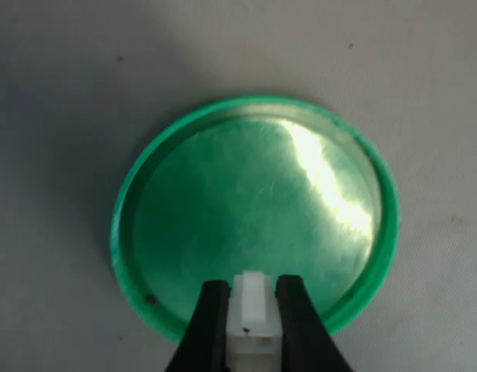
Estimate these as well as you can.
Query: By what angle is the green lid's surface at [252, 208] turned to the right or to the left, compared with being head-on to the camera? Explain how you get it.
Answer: Normal (right, down, forward): (0.12, 0.36, -0.92)
Result: to the right by 9 degrees
